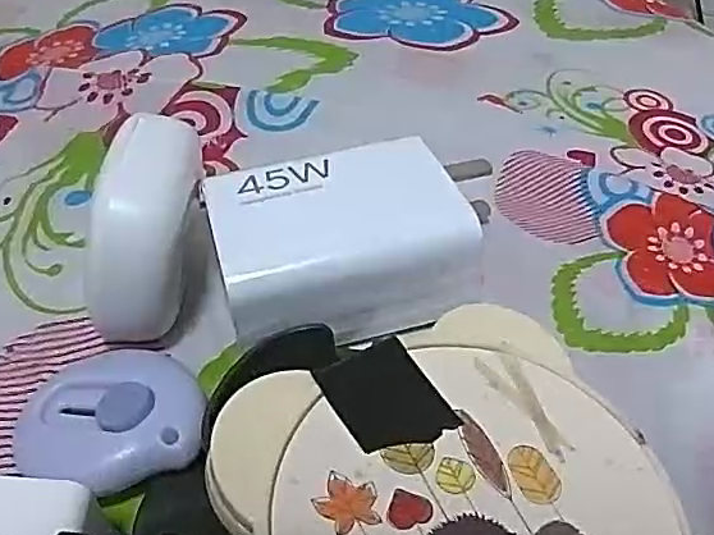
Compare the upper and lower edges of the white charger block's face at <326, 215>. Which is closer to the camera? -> lower
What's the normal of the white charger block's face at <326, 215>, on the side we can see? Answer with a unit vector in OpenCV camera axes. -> [-0.06, -0.75, -0.66]
